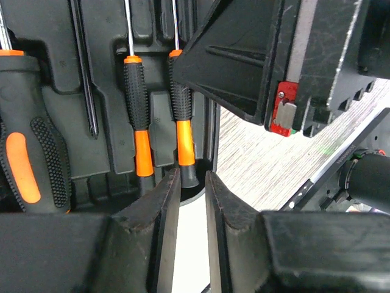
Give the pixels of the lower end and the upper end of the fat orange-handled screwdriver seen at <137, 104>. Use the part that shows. <148, 194> and <126, 0>
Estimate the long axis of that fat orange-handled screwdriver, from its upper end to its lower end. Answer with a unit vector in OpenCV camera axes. (0.06, 0.97, 0.23)
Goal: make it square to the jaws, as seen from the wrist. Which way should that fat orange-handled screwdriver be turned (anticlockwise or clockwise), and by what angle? turn it 5° clockwise
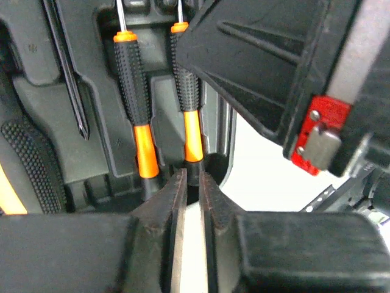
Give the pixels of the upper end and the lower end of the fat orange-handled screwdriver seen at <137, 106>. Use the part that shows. <117, 0> and <155, 197>
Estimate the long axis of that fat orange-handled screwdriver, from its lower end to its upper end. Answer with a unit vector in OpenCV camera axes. (-0.09, -0.91, -0.41)
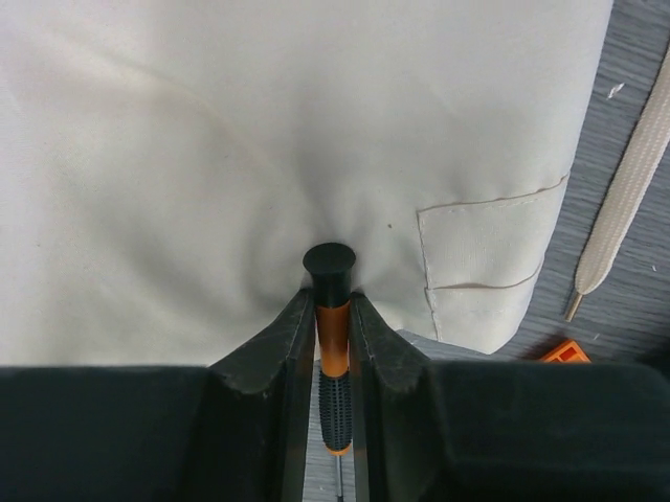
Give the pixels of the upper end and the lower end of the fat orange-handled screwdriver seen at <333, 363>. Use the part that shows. <327, 243> and <340, 501>
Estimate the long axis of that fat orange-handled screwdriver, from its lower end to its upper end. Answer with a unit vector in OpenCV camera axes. (-0.03, -0.86, -0.51)
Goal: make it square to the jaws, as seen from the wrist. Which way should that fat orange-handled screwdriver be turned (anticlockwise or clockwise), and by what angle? turn it 3° clockwise
